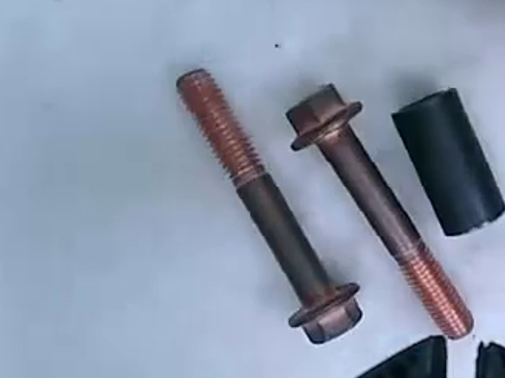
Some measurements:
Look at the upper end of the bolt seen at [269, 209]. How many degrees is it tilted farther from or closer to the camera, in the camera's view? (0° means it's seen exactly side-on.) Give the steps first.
Ends: upper [188, 73]; lower [342, 333]
Axis, lower to upper (right, down, forward): (-0.48, -0.87, 0.15)
Result: farther by 7°
